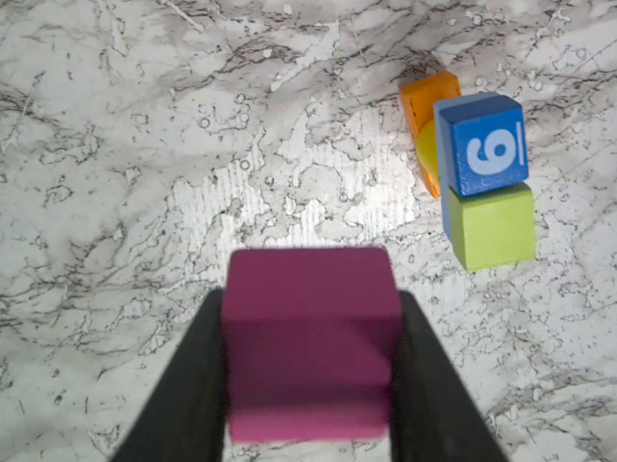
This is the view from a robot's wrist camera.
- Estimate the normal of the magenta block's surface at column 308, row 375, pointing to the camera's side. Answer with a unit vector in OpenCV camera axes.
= (0.00, 0.58, -0.82)
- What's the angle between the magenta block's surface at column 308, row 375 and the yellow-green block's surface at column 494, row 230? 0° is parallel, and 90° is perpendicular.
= 8 degrees
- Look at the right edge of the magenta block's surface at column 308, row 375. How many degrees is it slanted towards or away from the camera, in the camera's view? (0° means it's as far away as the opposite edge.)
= 0 degrees
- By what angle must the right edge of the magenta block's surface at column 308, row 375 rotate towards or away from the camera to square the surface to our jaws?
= Turn it away from the camera by 1 degree
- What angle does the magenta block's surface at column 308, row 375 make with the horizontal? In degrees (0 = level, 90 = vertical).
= 7 degrees
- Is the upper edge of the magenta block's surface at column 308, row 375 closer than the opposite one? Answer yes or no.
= Yes
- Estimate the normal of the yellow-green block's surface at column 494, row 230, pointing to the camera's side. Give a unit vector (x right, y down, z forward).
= (0.11, 0.51, -0.85)
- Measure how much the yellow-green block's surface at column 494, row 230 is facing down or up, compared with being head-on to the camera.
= Down by 33 degrees
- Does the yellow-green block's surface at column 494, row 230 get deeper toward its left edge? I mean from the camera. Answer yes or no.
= No
